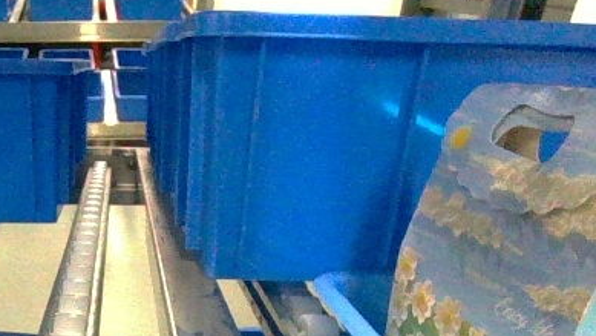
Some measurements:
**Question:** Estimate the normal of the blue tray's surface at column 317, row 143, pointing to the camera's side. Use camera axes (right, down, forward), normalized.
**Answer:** (0.27, 0.22, -0.94)

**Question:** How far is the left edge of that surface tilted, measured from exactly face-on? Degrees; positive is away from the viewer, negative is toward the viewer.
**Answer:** -17

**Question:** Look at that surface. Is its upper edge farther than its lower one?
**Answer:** no

